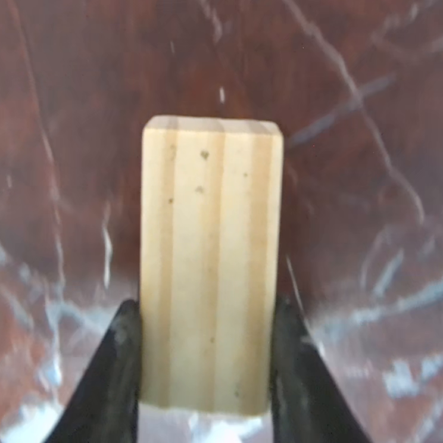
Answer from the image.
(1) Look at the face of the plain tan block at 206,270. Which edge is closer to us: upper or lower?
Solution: upper
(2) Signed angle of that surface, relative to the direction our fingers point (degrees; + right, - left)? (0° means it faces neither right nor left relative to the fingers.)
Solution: -6
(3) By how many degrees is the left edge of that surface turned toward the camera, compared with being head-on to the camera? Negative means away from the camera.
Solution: -4
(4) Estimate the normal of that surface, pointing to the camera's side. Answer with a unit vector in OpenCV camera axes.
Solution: (-0.03, 0.37, -0.93)
